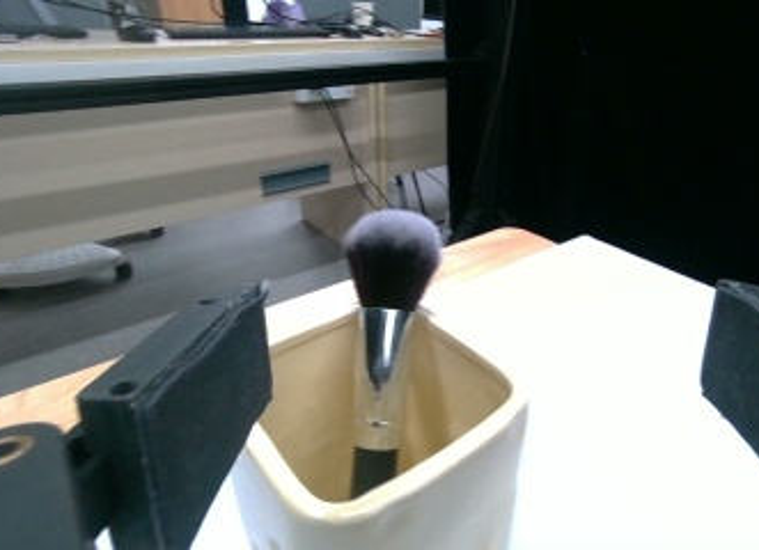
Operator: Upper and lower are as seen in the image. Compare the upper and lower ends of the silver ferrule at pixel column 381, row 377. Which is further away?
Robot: the lower end
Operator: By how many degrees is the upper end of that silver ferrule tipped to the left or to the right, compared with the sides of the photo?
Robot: to the right by 3°
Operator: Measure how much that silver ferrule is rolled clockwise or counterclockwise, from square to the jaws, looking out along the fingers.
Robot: clockwise by 4°
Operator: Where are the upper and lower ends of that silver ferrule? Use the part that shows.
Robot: column 385, row 309 and column 377, row 448
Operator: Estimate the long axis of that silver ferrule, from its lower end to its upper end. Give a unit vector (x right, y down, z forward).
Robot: x=0.06, y=-0.99, z=-0.11
